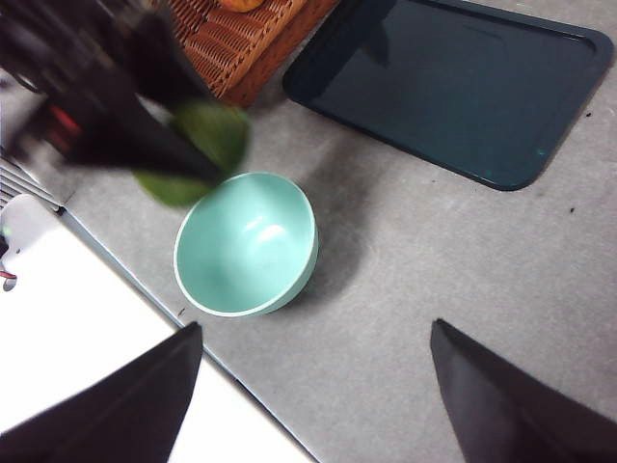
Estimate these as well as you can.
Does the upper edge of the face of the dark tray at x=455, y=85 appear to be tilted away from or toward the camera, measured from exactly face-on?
away

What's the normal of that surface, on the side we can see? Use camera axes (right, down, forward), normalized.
(-0.33, -0.39, -0.86)

